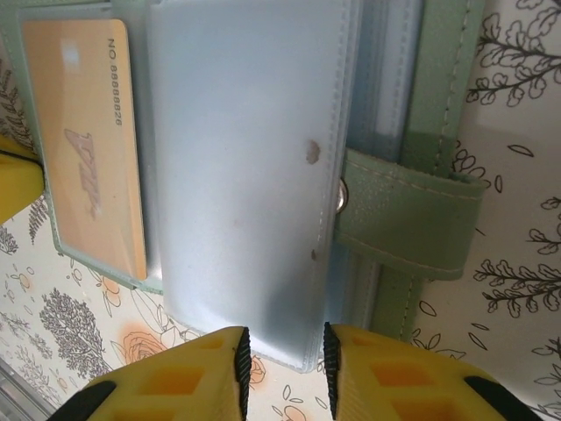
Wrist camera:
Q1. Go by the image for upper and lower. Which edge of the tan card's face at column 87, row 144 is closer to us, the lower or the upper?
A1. Upper

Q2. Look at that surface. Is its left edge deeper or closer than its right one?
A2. Deeper

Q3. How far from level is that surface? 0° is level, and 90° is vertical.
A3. 4 degrees

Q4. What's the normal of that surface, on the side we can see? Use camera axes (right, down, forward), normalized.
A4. (-0.51, 0.27, -0.82)

